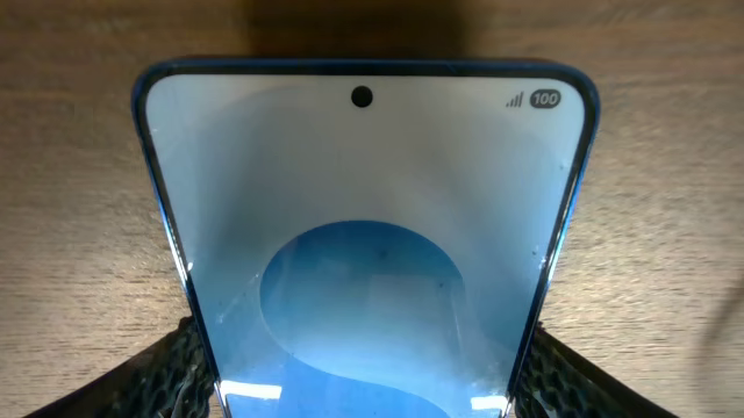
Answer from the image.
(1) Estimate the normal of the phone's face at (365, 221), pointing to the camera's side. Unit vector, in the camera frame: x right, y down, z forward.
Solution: x=-0.02, y=0.44, z=-0.90
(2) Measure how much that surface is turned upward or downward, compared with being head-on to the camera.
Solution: 28° down
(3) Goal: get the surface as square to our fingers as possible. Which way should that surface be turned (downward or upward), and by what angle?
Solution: 0°
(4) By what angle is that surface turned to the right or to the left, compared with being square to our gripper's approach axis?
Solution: 1° left
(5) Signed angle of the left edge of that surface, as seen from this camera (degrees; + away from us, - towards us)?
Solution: 3
